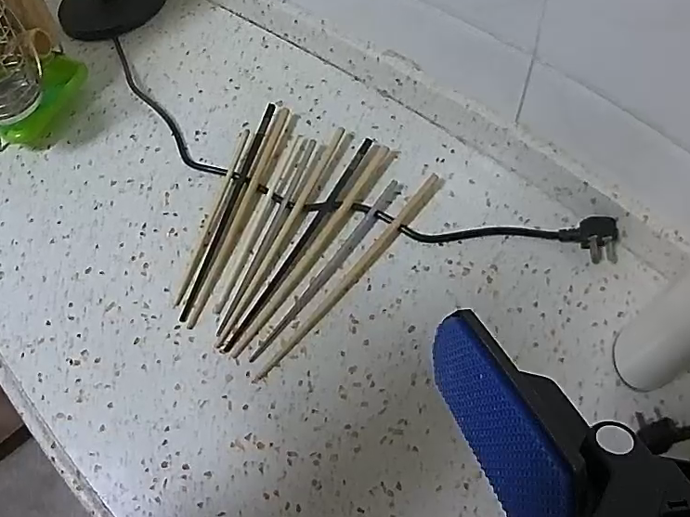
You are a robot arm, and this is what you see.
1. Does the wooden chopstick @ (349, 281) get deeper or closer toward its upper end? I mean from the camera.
Deeper.
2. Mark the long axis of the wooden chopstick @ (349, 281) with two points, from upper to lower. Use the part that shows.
(438, 176) and (255, 380)
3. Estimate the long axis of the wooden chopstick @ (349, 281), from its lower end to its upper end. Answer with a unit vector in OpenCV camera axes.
[0.64, -0.70, 0.32]
